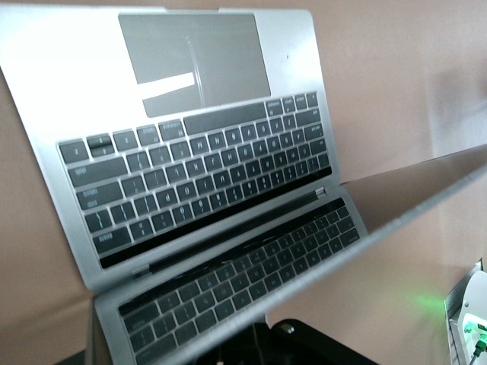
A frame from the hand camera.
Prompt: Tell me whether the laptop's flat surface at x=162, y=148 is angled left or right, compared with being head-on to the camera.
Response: right

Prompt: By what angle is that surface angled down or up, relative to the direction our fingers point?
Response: 2 deg up

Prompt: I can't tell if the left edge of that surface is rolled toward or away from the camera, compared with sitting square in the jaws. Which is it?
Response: toward the camera

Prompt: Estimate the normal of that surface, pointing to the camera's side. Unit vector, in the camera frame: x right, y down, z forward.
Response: (0.54, 0.02, -0.84)

